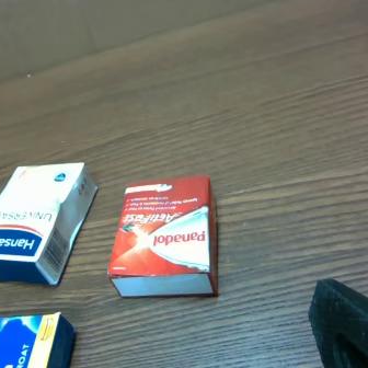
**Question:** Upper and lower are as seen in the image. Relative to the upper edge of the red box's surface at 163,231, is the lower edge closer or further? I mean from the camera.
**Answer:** Closer.

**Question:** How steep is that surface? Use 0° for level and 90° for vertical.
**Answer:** 0 deg.

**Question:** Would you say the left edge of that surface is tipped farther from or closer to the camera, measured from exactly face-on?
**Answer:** Farther.

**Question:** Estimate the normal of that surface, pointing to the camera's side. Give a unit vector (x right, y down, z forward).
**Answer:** (-0.19, -0.67, -0.71)

